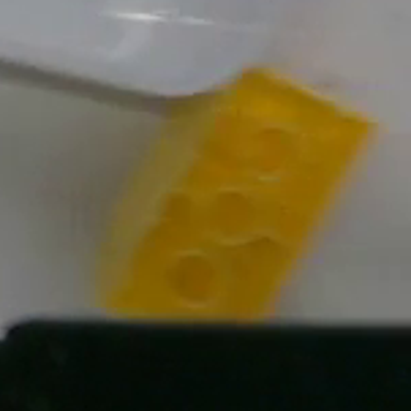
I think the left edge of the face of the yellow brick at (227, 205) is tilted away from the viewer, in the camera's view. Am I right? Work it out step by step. Normal (right, down, forward): (0.39, 0.21, -0.89)
Result: No.
